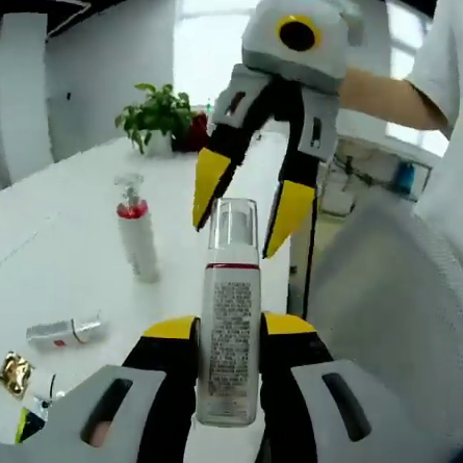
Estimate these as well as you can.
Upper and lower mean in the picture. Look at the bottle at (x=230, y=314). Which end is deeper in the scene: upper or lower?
the upper end
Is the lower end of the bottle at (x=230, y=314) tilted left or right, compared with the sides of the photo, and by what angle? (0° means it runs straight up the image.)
left by 3°
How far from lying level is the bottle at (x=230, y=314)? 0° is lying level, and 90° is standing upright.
28°
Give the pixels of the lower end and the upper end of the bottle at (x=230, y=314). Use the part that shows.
(x=224, y=426) and (x=234, y=199)
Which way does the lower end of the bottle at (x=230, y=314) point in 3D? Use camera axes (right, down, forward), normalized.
[-0.03, 0.88, -0.48]
